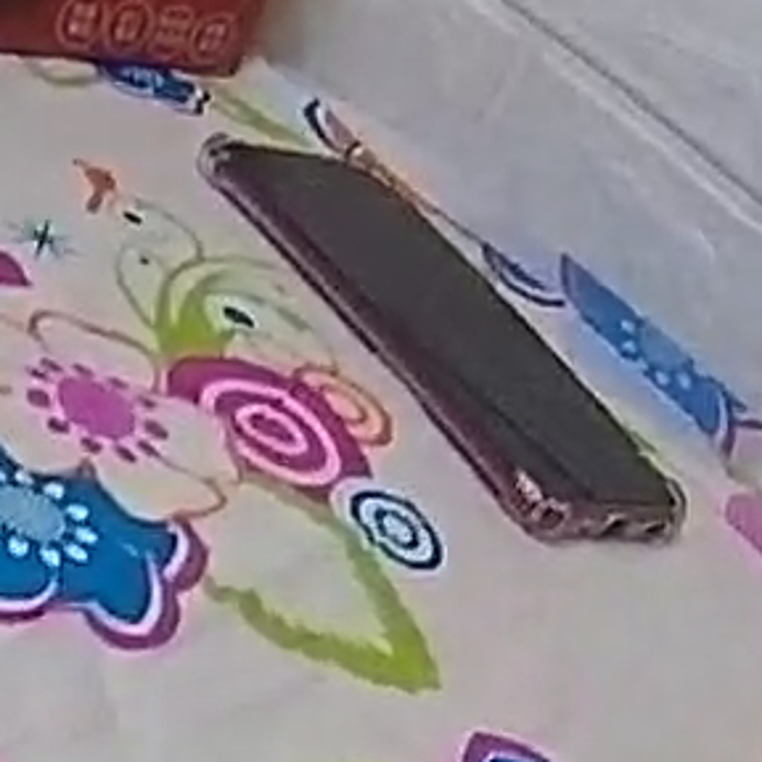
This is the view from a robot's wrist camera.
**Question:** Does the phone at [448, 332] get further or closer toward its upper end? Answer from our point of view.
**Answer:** further

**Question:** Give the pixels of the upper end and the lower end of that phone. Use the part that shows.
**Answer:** [231, 119] and [649, 560]

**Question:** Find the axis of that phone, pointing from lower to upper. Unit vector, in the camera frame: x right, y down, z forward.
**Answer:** (-0.61, -0.62, 0.49)

